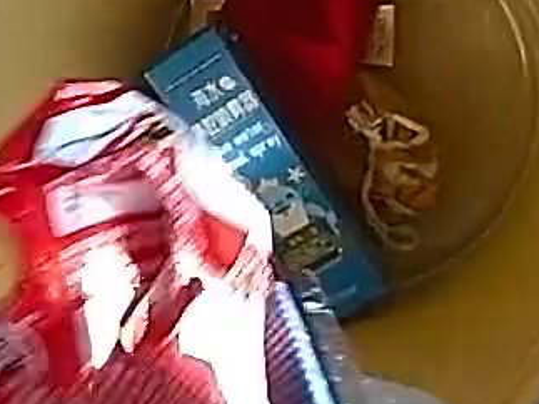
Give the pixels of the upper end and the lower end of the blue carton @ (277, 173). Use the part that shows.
(179, 44) and (372, 303)
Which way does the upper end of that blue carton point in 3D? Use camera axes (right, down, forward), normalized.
x=-0.59, y=-0.79, z=-0.17
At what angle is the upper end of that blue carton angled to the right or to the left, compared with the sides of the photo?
37° left
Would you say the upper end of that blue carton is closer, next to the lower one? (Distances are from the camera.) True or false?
True
